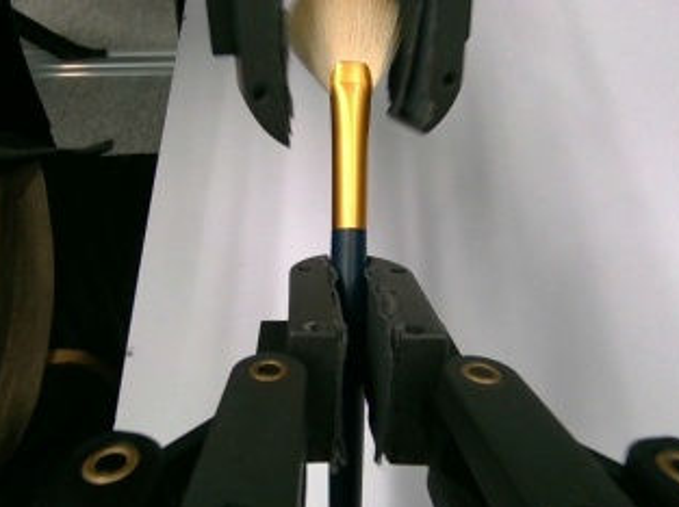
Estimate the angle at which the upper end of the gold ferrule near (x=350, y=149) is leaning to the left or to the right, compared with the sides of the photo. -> 0°
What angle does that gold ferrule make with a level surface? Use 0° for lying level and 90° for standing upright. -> 41°
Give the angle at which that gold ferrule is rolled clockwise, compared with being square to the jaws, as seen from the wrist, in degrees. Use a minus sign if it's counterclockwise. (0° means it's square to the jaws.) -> -2
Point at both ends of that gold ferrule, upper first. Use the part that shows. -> (x=350, y=63) and (x=350, y=228)
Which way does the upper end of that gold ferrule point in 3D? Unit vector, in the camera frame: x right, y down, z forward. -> [0.00, -0.97, -0.23]
